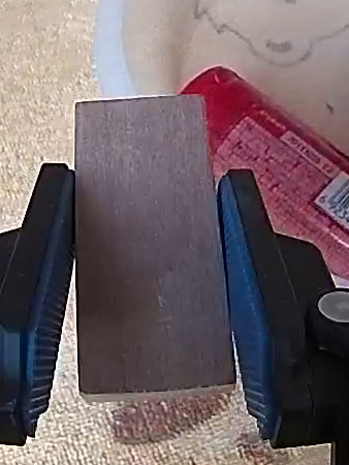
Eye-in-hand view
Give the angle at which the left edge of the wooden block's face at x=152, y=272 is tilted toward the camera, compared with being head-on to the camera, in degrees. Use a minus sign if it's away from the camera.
-2
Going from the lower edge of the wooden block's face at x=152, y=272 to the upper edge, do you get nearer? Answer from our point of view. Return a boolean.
False
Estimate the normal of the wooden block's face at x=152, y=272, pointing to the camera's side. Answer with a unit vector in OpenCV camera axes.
[-0.01, -0.23, -0.97]
